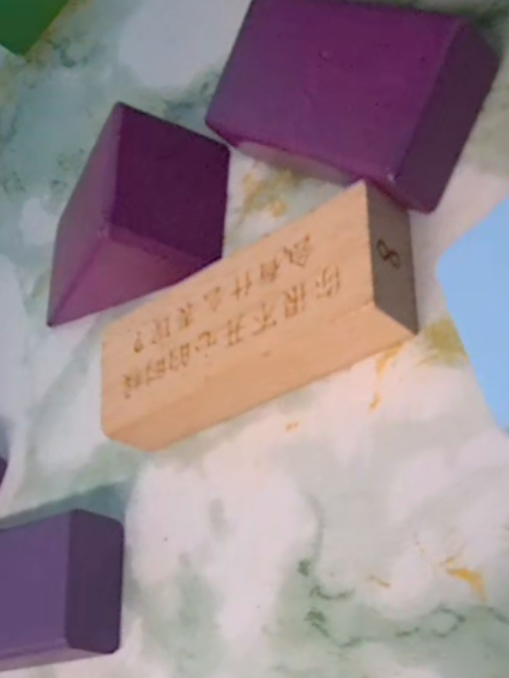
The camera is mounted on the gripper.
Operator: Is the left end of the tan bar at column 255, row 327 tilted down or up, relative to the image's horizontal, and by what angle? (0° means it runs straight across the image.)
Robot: 27° down.
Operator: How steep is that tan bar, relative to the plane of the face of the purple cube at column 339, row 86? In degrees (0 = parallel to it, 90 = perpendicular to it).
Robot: 1°.
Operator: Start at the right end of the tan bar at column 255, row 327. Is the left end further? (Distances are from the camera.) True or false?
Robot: True.
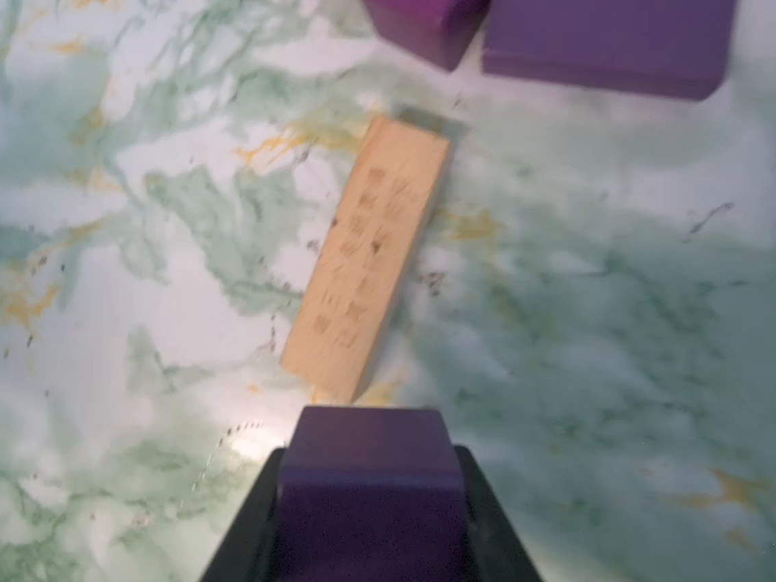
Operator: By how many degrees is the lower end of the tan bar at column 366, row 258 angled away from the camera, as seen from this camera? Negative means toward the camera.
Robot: 2
